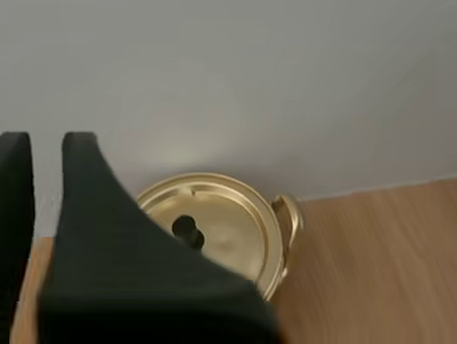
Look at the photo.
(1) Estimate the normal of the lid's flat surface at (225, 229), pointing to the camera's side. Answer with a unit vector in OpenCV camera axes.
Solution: [-0.11, -0.66, -0.75]
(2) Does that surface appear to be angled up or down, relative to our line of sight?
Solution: up
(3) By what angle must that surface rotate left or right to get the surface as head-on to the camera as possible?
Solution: turn it right by 8 deg
